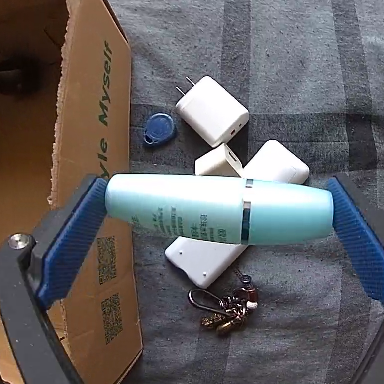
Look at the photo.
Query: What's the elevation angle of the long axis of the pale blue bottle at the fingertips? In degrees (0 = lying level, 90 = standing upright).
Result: 1 deg
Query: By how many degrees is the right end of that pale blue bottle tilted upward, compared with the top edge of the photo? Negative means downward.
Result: -4
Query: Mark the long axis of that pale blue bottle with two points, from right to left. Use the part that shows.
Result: (334, 214) and (103, 197)
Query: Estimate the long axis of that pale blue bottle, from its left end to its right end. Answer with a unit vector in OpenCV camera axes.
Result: x=0.98, y=0.08, z=-0.16
